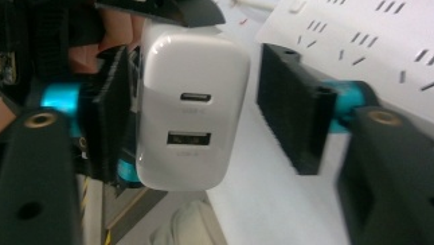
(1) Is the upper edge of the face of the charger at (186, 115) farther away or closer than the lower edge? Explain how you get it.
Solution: Normal (right, down, forward): x=0.16, y=0.47, z=-0.86
Result: Closer
